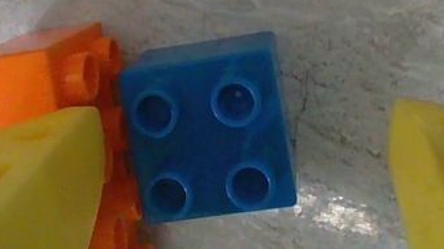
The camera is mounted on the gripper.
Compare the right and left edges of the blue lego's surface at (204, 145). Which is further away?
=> the left edge
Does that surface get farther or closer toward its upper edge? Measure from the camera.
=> closer
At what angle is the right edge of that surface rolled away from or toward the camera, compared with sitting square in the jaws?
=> toward the camera by 4 degrees
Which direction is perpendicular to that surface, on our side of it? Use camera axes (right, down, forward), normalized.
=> x=-0.12, y=0.30, z=-0.95
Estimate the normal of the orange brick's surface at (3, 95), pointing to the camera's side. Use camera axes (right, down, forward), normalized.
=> x=-0.09, y=0.31, z=-0.95
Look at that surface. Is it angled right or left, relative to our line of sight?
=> left
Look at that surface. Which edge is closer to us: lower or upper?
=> the upper edge
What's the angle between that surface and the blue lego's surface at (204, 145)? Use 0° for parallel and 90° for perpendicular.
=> 2 degrees
